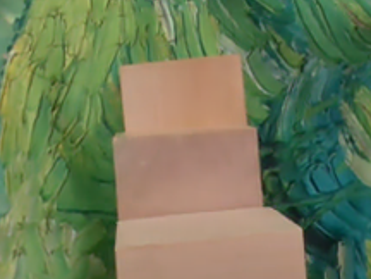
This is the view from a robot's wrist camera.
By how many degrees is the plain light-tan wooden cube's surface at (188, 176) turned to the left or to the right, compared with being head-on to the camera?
0°
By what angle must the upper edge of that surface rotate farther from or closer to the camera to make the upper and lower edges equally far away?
0°
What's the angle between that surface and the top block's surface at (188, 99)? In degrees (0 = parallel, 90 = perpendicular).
4°
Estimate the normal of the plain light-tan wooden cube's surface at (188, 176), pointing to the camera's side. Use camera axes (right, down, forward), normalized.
(0.00, -0.05, -1.00)
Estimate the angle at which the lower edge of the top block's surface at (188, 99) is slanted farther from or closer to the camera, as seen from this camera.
Closer by 9°
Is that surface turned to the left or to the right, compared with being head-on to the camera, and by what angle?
Right by 2°
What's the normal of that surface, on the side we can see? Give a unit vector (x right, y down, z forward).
(0.03, -0.11, -0.99)
